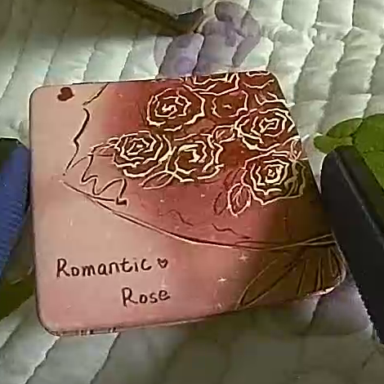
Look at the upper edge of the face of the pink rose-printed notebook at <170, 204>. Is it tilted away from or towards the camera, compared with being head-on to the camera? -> Away from the camera
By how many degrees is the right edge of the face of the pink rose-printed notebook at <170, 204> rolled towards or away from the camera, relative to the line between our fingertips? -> 4 deg away from the camera
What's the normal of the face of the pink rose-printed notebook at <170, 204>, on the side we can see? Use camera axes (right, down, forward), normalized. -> (0.10, -0.42, -0.90)
